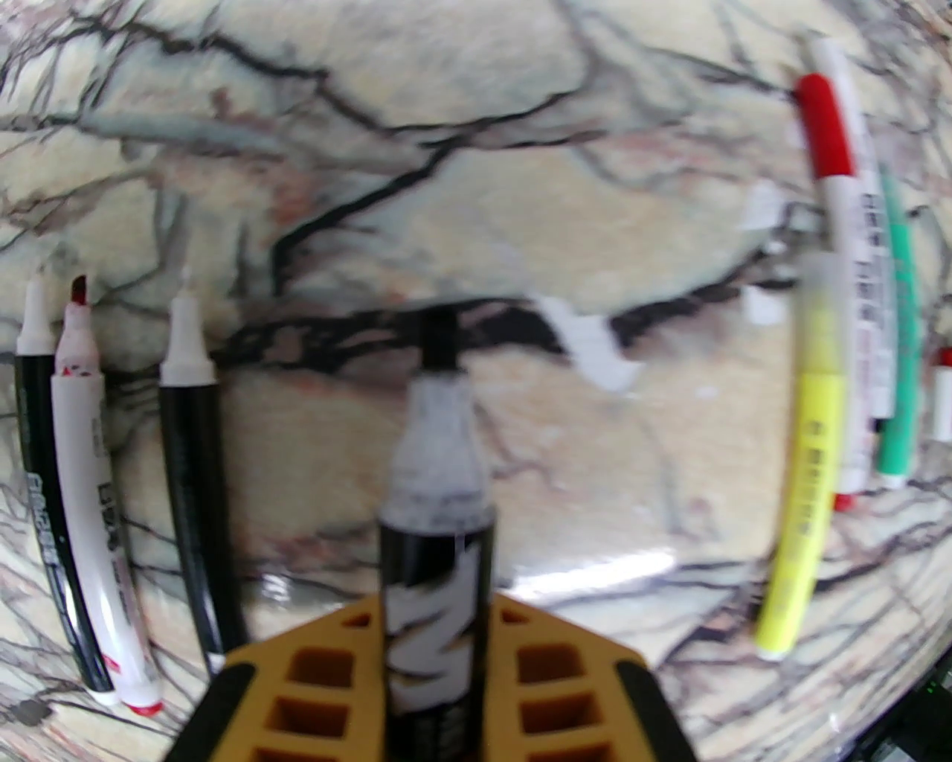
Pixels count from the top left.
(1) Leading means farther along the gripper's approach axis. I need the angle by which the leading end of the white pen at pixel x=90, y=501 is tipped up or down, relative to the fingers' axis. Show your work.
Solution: Ends: upper x=80, y=276; lower x=151, y=715
Axis, lower to upper (right, down, forward): [-0.01, -1.00, -0.05]
Fingers: [-0.12, -0.48, 0.87]
Result: Up by 64°.
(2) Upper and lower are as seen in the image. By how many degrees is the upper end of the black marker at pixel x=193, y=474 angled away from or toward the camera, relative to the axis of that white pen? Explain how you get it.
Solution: Ends: upper x=186, y=269; lower x=231, y=672
Axis, lower to upper (right, down, forward): [-0.04, -1.00, -0.03]
Other ends: upper x=80, y=276; lower x=151, y=715
Other axis, lower to upper: [-0.01, -1.00, -0.05]
Result: Away from the camera by 2°.
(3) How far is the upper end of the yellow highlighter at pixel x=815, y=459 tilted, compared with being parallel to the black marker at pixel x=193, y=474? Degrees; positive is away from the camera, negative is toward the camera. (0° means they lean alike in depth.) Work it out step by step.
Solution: Ends: upper x=813, y=252; lower x=770, y=659
Axis, lower to upper (right, down, forward): [0.00, -1.00, -0.04]
Other ends: upper x=186, y=269; lower x=231, y=672
Other axis, lower to upper: [-0.04, -1.00, -0.03]
Result: 1
